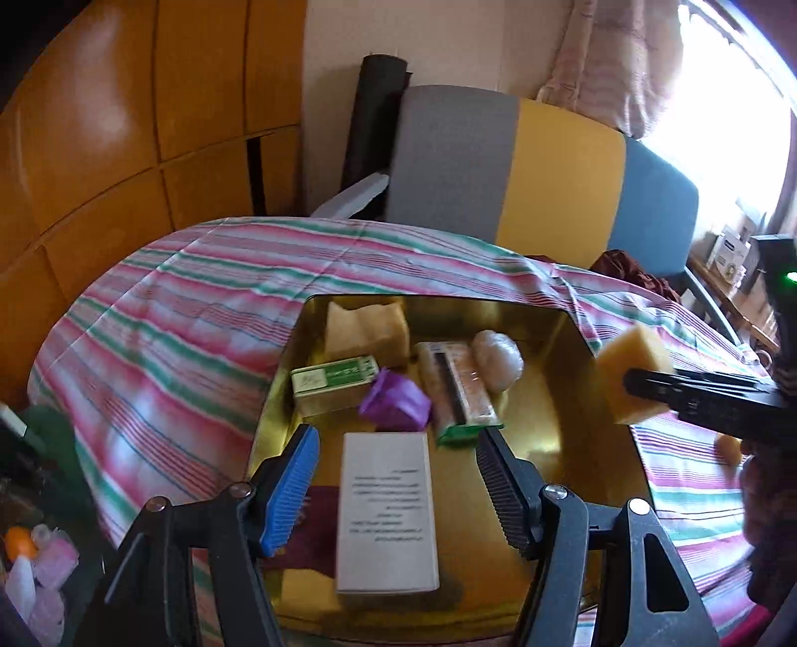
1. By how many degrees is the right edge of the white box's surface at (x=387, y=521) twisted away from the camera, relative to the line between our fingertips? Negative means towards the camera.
1
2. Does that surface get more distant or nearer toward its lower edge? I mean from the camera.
Nearer.
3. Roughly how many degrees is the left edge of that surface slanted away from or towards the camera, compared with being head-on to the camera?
1° towards the camera.
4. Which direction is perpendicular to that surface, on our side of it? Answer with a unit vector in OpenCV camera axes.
x=0.04, y=-0.79, z=-0.62
